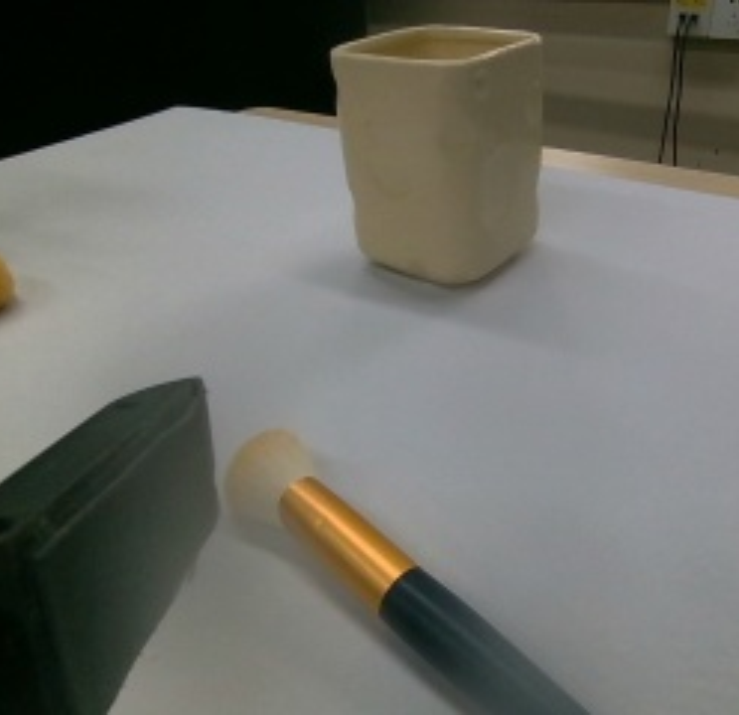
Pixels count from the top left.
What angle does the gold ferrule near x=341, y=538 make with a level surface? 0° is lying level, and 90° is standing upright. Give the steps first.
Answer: Ends: right x=395, y=588; left x=288, y=489
Axis, left to right (right, down, forward): [0.64, 0.43, -0.63]
Up: [-0.13, -0.81, -0.56]
Result: 4 degrees
